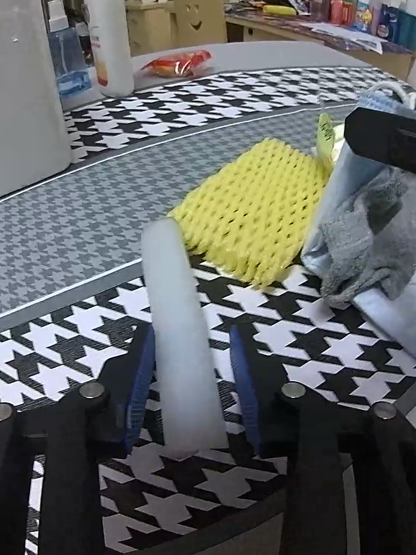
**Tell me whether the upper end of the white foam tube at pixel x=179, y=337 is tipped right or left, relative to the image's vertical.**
Left

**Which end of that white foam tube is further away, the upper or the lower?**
Upper

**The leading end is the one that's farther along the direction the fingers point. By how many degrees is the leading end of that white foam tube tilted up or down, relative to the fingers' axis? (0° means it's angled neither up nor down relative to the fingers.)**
Up by 38°

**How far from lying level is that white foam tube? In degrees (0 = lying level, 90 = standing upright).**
3°

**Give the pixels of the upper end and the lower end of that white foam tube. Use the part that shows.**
x=162, y=219 and x=199, y=453

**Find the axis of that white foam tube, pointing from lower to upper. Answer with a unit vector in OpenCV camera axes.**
(-0.19, -0.84, 0.51)

